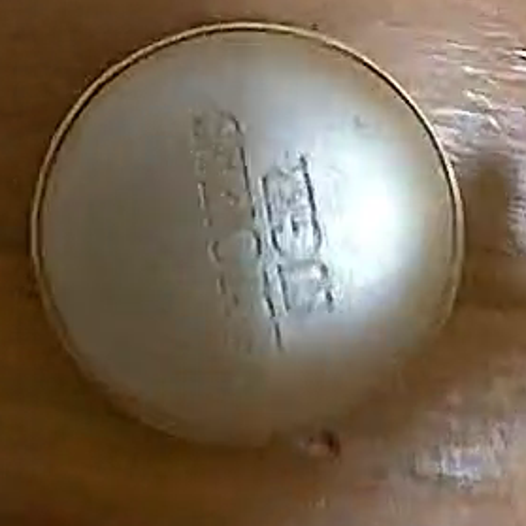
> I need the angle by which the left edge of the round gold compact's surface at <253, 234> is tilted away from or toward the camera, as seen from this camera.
toward by 5°
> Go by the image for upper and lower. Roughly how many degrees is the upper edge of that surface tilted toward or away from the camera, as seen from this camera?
toward by 6°
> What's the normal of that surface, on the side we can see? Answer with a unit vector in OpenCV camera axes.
(0.10, 0.13, -0.99)
